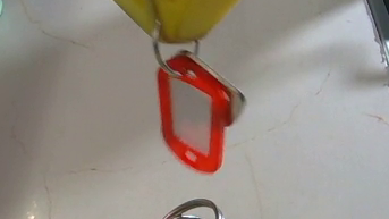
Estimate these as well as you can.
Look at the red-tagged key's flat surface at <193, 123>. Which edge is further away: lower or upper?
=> The lower edge.
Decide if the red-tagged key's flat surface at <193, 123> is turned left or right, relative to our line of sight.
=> Left.
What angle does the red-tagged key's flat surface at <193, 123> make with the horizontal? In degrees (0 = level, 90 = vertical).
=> 83 degrees.
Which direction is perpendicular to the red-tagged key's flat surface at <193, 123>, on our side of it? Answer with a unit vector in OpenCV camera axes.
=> (-0.50, 0.61, -0.61)
